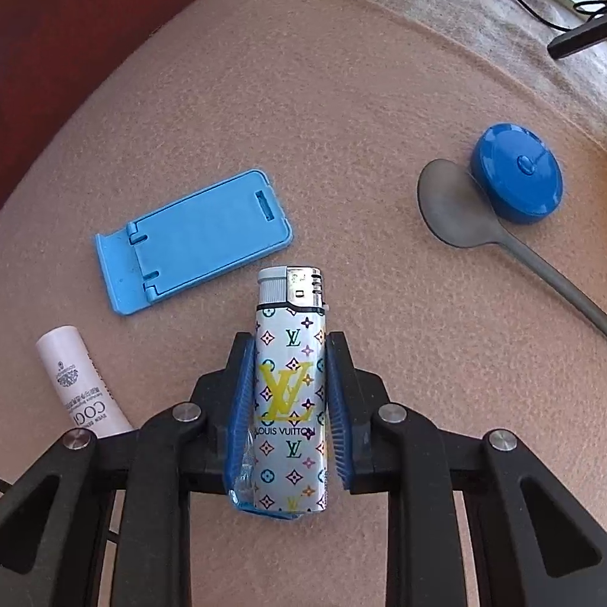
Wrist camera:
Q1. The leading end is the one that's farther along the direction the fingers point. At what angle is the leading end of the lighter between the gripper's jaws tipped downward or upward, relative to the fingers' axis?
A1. upward by 55 deg

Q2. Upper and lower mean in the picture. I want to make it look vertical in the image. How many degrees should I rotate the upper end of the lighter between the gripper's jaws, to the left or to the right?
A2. 0 deg

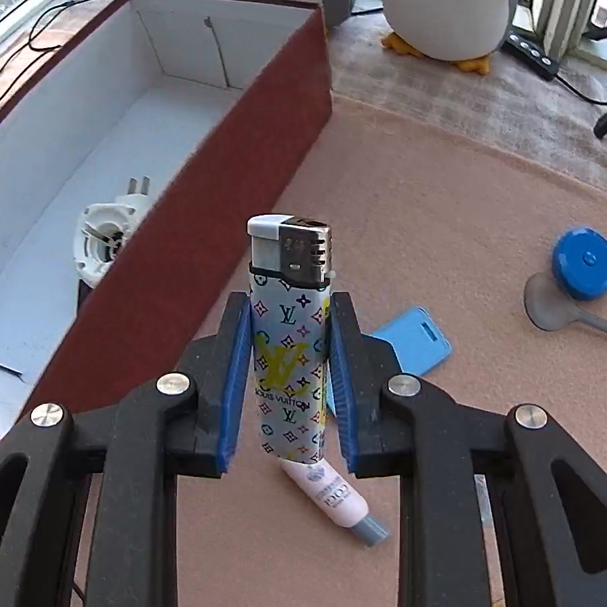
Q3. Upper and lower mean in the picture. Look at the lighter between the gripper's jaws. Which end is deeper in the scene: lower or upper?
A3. the lower end

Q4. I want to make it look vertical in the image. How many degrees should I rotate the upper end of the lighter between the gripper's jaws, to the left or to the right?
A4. turn it to the left by 1 deg

